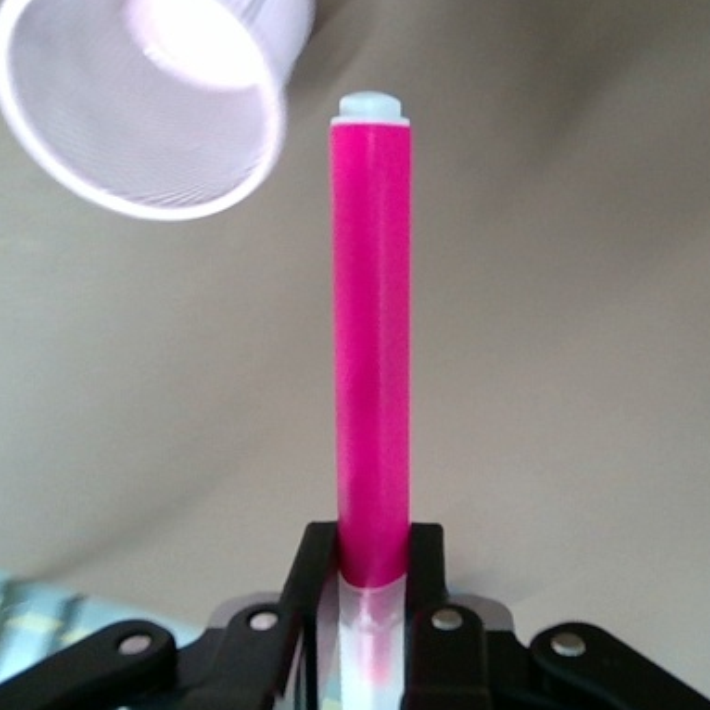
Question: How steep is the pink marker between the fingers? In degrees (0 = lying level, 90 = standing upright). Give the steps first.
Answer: Ends: lower (374, 588); upper (372, 93)
Axis, upper to lower (right, down, forward): x=0.01, y=0.94, z=0.33
Up: x=-0.07, y=0.72, z=-0.69
Result: 27°

